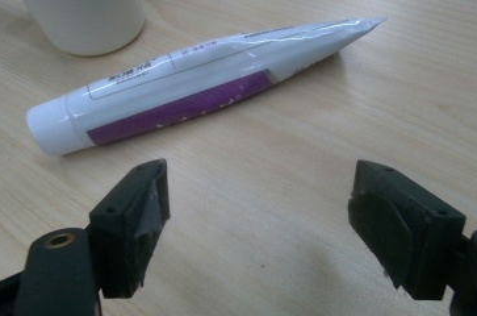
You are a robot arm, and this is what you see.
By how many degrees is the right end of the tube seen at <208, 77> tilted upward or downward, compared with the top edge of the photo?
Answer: Up by 18 degrees
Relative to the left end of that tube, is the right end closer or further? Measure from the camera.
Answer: Further
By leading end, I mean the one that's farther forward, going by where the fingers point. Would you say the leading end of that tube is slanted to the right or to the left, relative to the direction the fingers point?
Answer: Right
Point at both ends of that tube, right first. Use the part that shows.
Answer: <383, 20> and <34, 136>
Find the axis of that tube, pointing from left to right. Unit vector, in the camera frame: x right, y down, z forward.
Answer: x=0.92, y=-0.35, z=0.17
